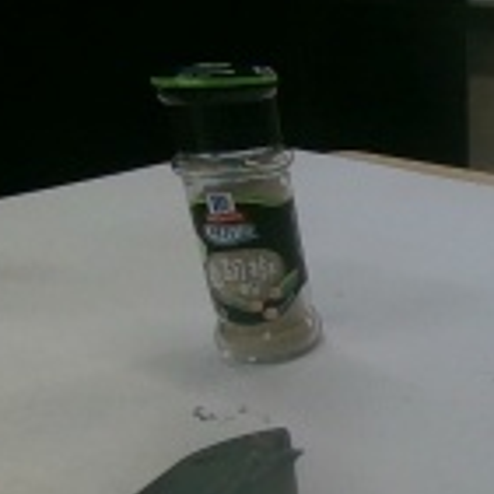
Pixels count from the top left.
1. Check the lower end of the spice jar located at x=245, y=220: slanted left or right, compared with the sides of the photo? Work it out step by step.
Ends: lower x=274, y=360; upper x=213, y=64
Result: right
